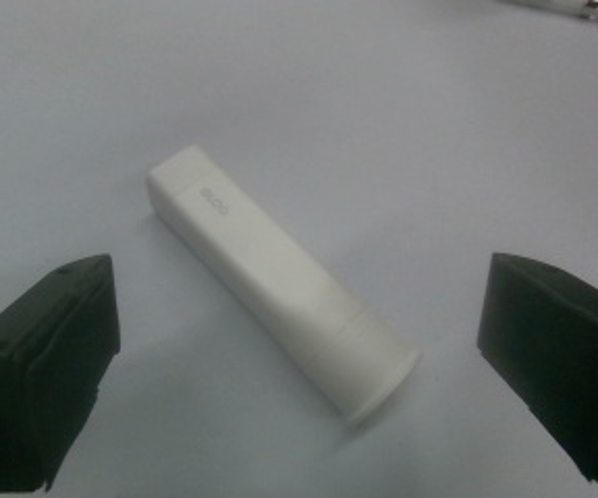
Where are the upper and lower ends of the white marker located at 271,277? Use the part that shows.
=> 162,161 and 386,398
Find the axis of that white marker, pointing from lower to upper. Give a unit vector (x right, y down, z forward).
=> x=-0.68, y=-0.69, z=0.25
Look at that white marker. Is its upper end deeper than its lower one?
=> yes
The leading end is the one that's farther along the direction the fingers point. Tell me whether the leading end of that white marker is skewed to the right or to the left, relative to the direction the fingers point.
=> to the left
